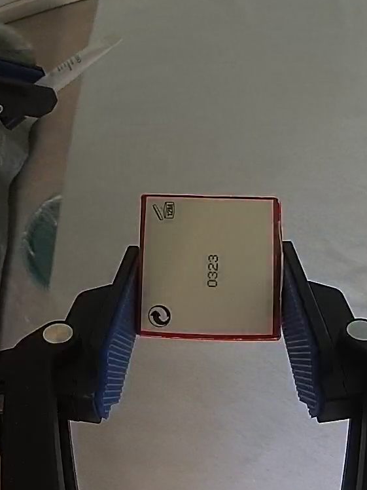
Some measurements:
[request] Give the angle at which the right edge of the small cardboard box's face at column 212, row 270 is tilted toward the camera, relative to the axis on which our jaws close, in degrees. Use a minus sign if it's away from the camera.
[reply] 3
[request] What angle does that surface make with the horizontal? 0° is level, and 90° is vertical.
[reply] 20 degrees.
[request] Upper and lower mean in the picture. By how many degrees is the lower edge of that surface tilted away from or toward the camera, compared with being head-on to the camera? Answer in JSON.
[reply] {"direction": "away", "degrees": 4}
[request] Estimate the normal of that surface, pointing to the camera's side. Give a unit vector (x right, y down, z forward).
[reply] [-0.10, 0.00, -0.99]
